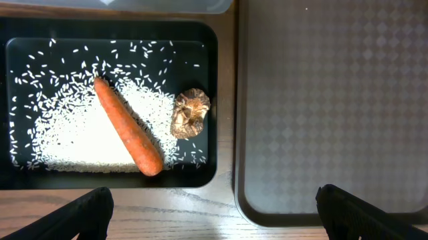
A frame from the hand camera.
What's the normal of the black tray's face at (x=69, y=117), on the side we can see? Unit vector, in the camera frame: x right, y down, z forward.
x=0.04, y=0.05, z=-1.00
